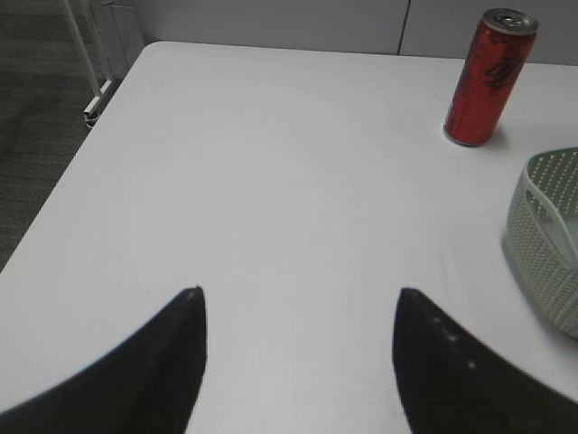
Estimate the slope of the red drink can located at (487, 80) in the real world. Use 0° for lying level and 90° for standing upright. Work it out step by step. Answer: Ends: upper (517, 10); lower (459, 143)
Axis, lower to upper (right, down, forward): [0.02, -0.60, -0.80]
Up: [0.01, -0.65, -0.76]
Result: 87 degrees
